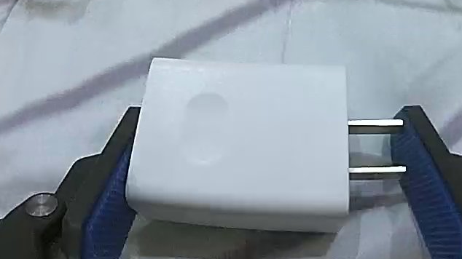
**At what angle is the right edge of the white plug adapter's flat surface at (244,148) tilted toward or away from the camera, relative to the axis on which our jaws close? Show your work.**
Normal (right, down, forward): x=-0.07, y=-0.37, z=-0.93
Line between the fingertips: x=1.00, y=0.01, z=-0.08
Result: 0 deg

